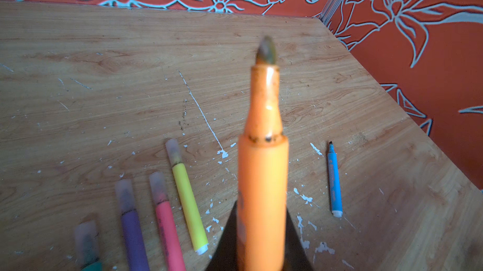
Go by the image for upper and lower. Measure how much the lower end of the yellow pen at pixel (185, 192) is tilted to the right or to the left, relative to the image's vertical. Right by 16°
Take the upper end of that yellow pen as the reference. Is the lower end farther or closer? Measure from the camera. Closer
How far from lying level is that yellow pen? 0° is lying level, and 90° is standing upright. 1°
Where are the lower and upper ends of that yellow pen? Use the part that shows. (202, 253) and (170, 139)
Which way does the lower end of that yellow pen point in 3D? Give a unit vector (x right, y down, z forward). (0.43, 0.85, -0.31)
